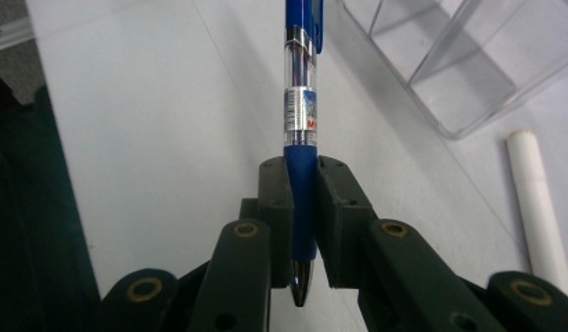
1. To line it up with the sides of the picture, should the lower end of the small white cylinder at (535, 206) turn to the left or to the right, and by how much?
turn it 12° left
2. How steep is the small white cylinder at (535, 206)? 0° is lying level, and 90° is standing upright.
1°
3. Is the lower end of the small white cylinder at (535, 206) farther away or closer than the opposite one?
closer
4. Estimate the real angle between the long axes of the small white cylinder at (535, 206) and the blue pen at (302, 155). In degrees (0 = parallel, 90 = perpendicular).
20°
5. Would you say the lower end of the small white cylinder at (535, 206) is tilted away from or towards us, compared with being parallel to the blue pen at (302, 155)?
towards
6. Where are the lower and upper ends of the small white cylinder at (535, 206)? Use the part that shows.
(554, 291) and (520, 130)
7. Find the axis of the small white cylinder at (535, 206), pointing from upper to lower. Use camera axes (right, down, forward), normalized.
x=-0.05, y=0.95, z=-0.30
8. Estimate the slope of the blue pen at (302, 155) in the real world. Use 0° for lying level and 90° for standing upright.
21°
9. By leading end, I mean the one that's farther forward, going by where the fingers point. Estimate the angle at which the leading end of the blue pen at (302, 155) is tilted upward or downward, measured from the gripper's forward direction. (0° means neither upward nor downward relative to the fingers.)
75° up
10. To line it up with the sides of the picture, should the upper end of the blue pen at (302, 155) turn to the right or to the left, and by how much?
turn it 1° right
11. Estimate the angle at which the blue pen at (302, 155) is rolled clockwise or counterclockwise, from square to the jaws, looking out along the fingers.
1° CCW
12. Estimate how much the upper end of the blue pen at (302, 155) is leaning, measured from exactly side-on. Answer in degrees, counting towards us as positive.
1
